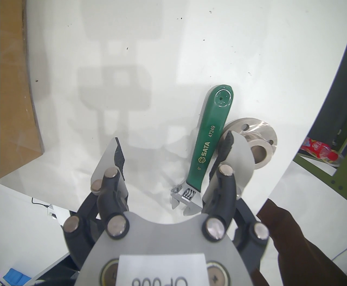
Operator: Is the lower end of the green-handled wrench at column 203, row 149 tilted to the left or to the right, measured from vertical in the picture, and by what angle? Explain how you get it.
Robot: Ends: lower column 182, row 214; upper column 224, row 84
Result: Left by 18°
